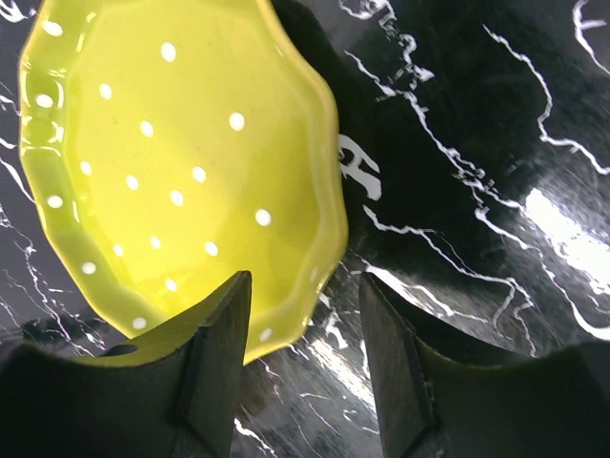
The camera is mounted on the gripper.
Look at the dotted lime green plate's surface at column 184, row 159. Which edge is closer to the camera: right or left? Right.
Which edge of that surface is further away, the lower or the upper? Lower.
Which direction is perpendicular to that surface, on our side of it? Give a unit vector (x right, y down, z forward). (-0.42, 0.27, -0.86)
